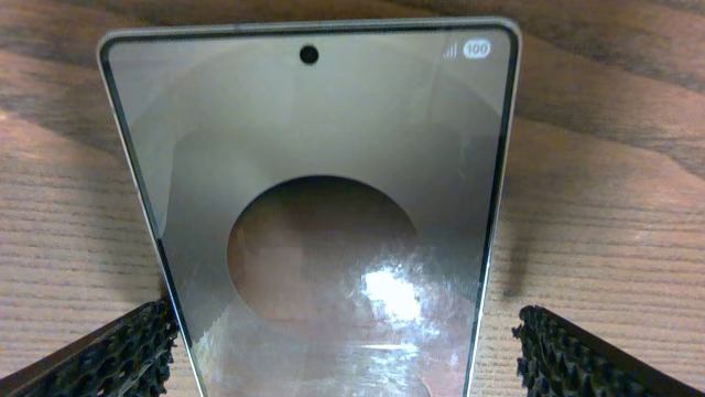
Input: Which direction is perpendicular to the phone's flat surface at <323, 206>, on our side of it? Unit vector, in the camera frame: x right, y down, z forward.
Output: x=0.04, y=0.40, z=-0.92
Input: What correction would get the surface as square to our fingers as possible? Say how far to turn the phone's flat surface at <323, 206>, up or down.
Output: turn it down by 3°
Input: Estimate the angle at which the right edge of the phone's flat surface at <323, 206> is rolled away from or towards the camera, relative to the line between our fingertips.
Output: away by 3°
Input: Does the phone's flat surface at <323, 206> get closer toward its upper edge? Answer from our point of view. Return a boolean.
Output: true
